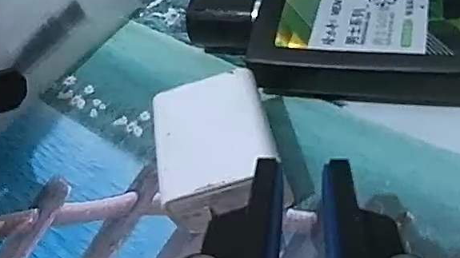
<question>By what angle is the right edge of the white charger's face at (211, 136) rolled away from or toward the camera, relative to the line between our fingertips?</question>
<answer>10° toward</answer>
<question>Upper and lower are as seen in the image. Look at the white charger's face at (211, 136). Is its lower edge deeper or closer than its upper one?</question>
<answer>closer</answer>
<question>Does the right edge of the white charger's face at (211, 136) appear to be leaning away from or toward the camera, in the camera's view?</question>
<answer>toward</answer>
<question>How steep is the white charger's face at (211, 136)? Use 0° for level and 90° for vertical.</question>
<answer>1°</answer>
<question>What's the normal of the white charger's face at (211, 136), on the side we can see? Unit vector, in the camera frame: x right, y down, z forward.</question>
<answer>(-0.27, -0.57, -0.77)</answer>
